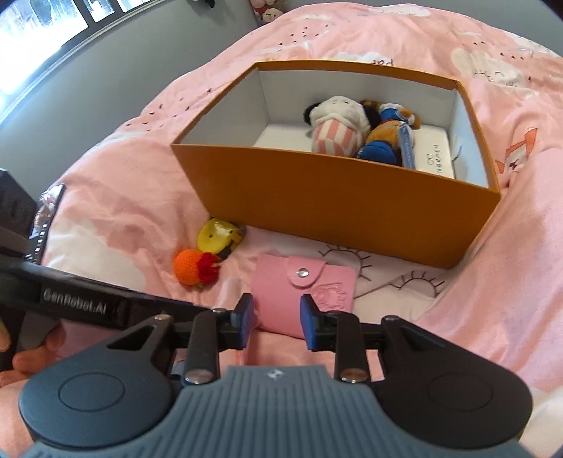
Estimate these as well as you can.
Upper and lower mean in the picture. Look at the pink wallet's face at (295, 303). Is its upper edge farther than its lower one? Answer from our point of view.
Yes.
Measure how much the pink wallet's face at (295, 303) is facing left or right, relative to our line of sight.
13 degrees left.
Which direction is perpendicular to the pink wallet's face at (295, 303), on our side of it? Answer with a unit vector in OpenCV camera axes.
x=-0.27, y=-0.47, z=-0.84
